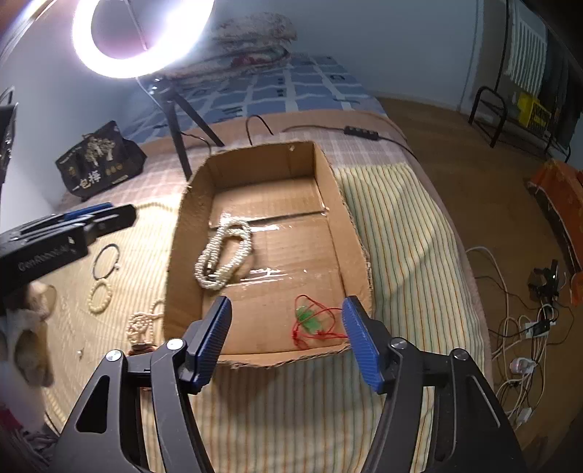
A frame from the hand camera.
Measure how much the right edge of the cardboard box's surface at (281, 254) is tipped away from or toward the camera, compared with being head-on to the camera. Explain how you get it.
Normal (right, down, forward): (-0.07, -0.57, -0.82)
Result: 7° toward the camera.

